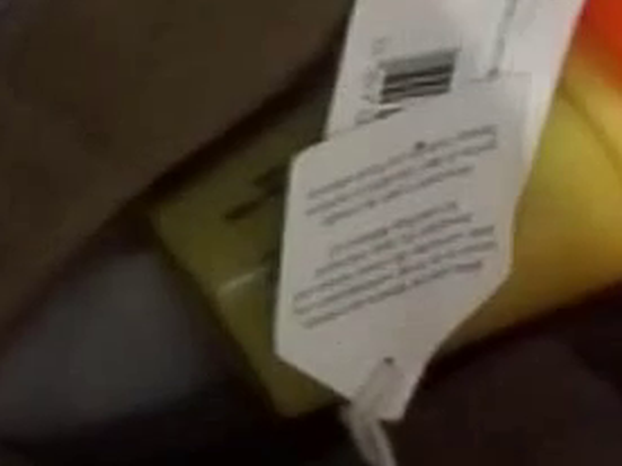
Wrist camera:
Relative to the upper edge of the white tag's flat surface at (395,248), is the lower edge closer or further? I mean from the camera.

further

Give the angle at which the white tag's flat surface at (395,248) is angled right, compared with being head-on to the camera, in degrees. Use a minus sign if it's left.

40

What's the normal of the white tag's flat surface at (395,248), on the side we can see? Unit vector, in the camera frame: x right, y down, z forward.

[0.60, 0.19, -0.77]

